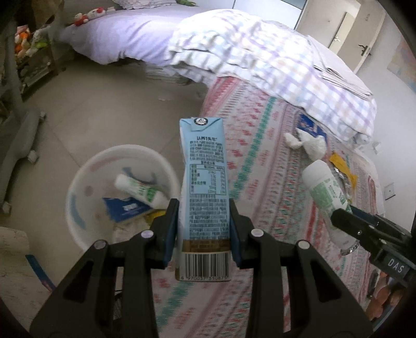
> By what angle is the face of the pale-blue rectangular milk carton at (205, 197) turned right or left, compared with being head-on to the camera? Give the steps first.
Normal (right, down, forward): (0.13, -0.36, -0.93)
Result: Right by 7°
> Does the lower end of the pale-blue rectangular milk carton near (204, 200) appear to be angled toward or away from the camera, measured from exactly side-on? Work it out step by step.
Ends: lower (204, 281); upper (204, 117)
Axis, upper to lower (right, down, forward): (0.01, 0.93, -0.36)
Result: Toward
